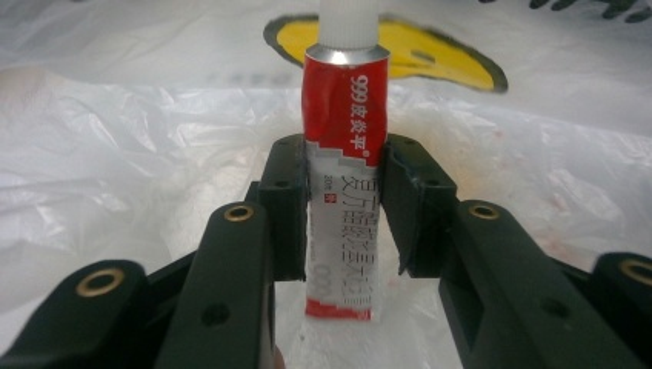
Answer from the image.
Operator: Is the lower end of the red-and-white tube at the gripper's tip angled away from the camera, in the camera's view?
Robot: yes
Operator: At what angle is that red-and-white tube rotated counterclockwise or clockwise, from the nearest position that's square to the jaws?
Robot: 1 deg counterclockwise
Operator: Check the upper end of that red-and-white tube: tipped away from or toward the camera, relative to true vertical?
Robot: away
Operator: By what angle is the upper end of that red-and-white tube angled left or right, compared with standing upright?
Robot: 3 deg left
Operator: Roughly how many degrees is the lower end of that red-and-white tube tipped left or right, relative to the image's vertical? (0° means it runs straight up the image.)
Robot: 0 deg
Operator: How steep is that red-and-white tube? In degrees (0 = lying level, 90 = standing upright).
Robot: 62 deg
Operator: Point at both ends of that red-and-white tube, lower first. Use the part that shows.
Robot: (342,318) and (344,0)
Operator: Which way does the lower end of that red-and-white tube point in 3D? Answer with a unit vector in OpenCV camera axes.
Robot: [0.02, 0.91, 0.41]
